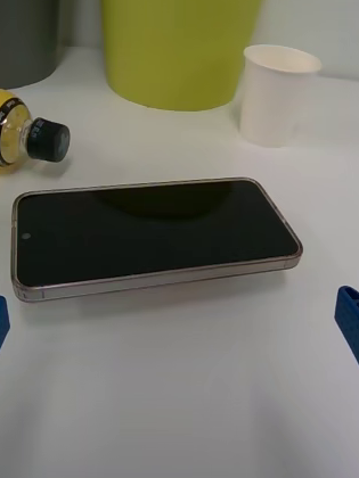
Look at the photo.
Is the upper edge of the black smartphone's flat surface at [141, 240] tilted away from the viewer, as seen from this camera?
Yes
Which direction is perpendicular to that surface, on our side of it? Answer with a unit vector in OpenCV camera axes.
(0.12, -0.74, -0.66)
